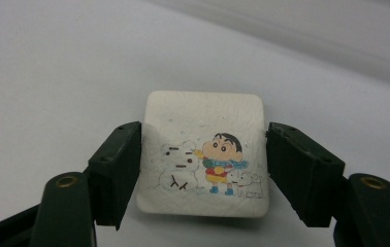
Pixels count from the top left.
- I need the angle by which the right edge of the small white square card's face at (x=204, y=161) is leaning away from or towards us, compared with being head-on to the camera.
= Away by 2°.
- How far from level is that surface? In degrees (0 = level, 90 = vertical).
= 1°.
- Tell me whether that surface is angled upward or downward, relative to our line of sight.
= Up.
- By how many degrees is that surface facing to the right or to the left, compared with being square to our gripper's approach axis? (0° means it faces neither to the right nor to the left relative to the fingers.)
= Left by 4°.
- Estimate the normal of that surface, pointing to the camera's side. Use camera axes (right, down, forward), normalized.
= [-0.01, -0.32, -0.95]
